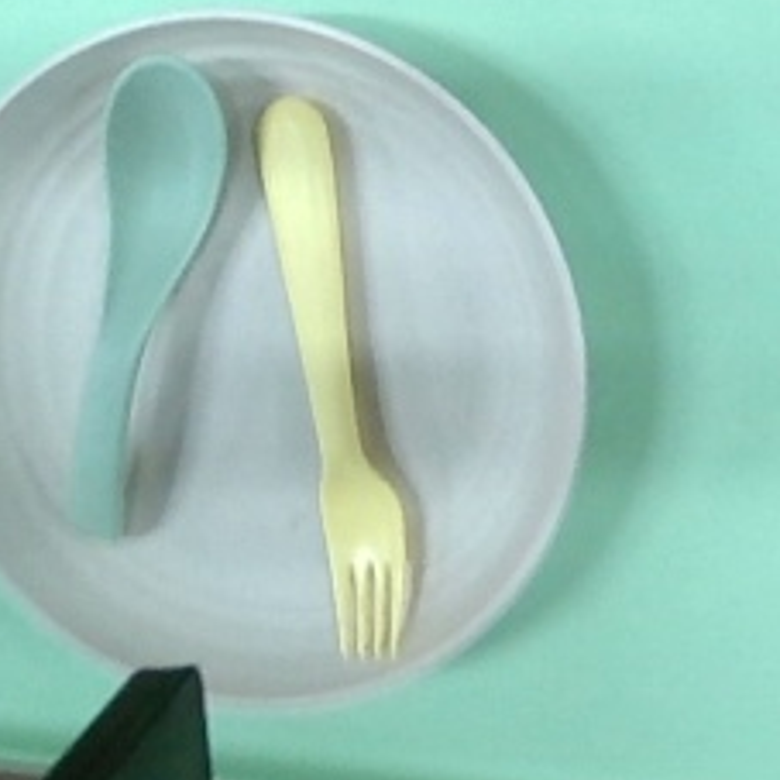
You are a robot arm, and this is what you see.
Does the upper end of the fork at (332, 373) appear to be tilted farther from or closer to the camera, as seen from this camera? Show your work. Ends: upper (281, 97); lower (386, 658)
Axis, lower to upper (right, down, forward): (-0.19, -0.96, -0.19)
Result: closer
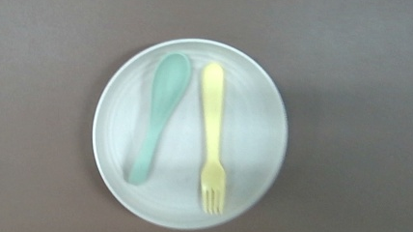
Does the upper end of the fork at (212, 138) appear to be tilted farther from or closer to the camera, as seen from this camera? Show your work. Ends: upper (211, 63); lower (213, 213)
Axis, lower to upper (right, down, forward): (-0.02, -0.99, -0.13)
Result: closer
